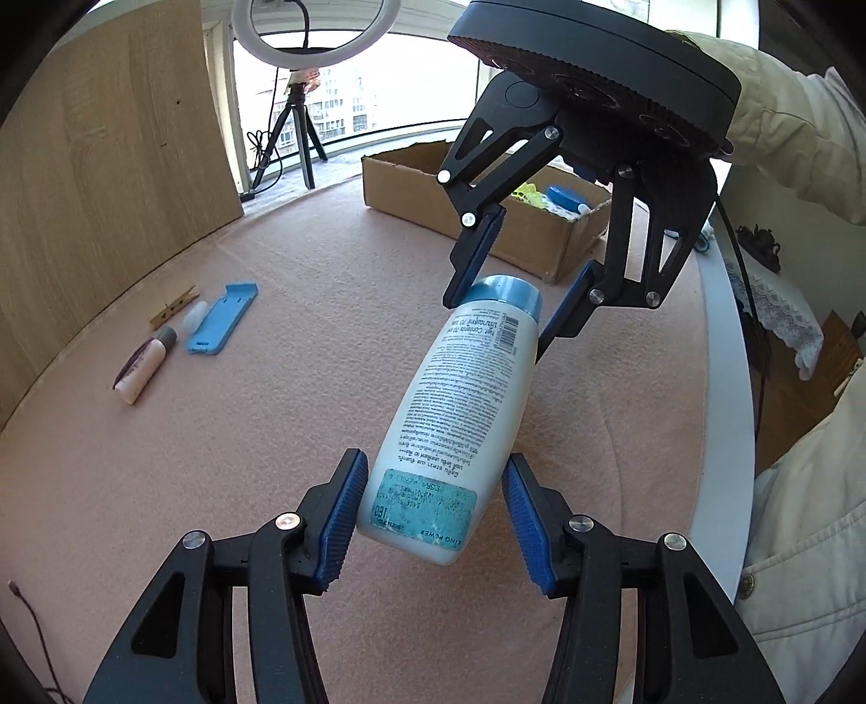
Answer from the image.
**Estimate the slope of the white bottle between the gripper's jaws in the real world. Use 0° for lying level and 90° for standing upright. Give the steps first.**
Ends: upper 515,277; lower 401,551
Axis, lower to upper (right, down, forward): x=0.38, y=-0.71, z=0.60
Up: x=0.03, y=-0.68, z=-0.73
Result: 3 deg.

